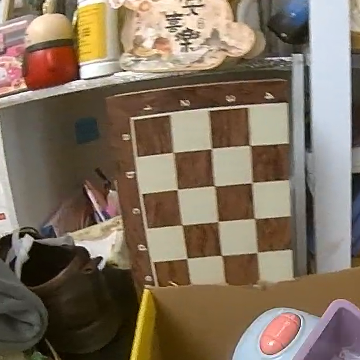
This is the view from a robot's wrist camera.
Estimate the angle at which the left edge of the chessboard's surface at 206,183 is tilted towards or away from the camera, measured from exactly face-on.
5° away.
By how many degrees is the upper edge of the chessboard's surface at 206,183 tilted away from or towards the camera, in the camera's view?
15° towards.
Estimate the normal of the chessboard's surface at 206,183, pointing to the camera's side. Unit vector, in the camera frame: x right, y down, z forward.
(-0.14, 0.24, -0.96)
